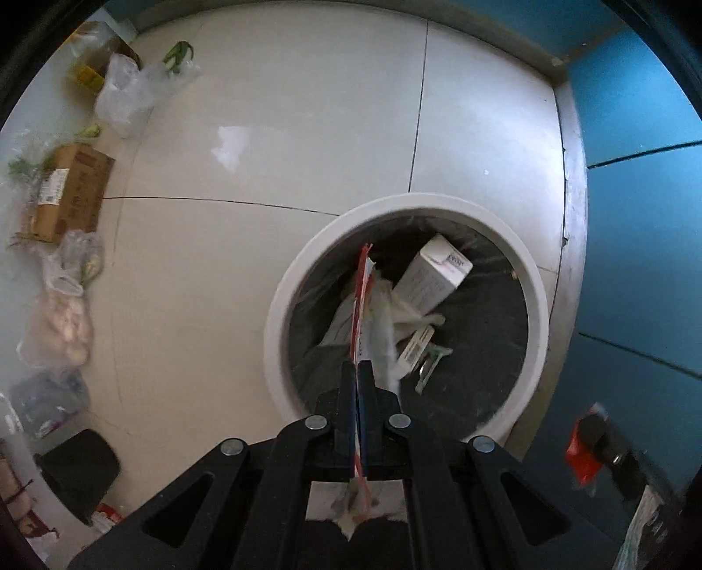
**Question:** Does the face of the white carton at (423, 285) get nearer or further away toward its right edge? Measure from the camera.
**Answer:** Nearer

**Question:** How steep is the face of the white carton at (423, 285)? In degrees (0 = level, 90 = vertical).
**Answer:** 67°

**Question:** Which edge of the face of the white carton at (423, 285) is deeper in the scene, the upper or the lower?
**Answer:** Lower

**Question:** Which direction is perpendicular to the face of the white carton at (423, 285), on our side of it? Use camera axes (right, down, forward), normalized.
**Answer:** [-0.66, 0.65, -0.39]

